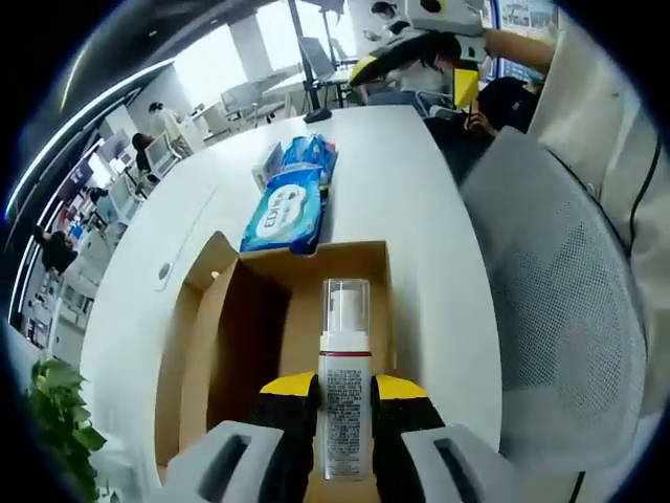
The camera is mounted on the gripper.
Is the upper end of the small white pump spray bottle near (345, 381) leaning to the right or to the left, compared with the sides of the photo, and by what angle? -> 2° to the right
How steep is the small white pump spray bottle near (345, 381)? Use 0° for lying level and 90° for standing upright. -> 6°
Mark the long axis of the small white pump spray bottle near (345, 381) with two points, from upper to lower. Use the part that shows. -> (348, 279) and (342, 480)
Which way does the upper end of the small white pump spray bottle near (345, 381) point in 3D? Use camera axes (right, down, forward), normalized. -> x=0.05, y=-0.87, z=0.49
